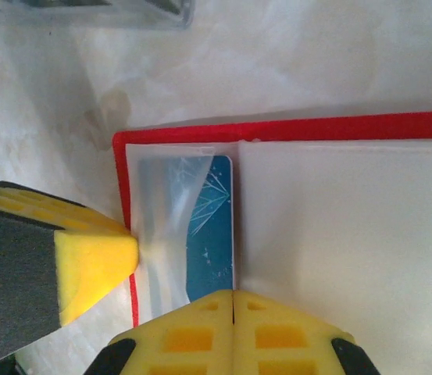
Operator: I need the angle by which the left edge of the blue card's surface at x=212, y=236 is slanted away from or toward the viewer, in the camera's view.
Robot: 43° away.
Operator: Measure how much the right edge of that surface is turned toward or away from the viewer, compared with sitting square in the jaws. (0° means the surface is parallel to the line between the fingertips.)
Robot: 38° toward.
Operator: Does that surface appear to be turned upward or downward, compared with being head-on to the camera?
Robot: Down.
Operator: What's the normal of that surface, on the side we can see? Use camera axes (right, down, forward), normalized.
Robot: (-0.65, 0.15, -0.75)
